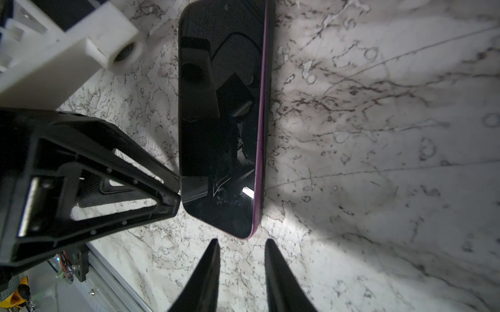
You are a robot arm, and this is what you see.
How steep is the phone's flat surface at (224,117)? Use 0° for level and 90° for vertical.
1°

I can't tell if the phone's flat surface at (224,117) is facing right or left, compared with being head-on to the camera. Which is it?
Left

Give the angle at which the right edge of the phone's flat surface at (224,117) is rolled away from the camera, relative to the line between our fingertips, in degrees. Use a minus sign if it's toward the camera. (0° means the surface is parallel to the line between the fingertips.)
-28

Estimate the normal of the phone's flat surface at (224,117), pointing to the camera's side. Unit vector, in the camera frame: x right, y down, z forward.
[-0.42, 0.16, -0.89]

